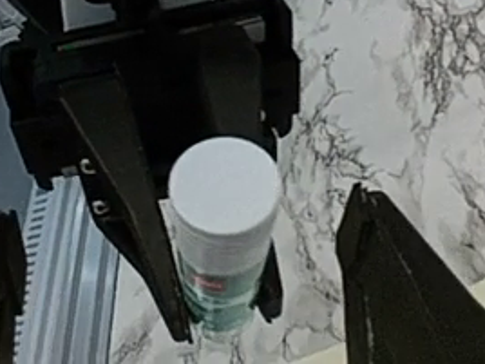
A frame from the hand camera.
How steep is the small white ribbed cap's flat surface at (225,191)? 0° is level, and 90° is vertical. 29°
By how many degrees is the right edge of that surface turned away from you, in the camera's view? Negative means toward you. -3
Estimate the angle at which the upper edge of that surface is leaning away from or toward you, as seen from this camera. Away by 15°
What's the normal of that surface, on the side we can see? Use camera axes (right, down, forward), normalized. (-0.03, -0.27, -0.96)
